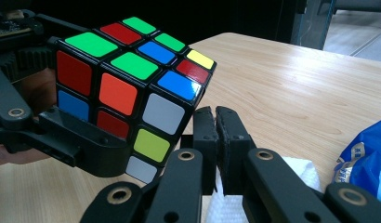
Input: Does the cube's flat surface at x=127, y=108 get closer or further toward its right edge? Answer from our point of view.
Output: Closer.
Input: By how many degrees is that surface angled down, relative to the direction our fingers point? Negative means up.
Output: 10
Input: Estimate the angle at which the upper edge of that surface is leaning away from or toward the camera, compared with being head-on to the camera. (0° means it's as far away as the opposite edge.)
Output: Toward by 29°.
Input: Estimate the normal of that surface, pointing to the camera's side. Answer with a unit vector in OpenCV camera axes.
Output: x=-0.10, y=0.47, z=-0.88
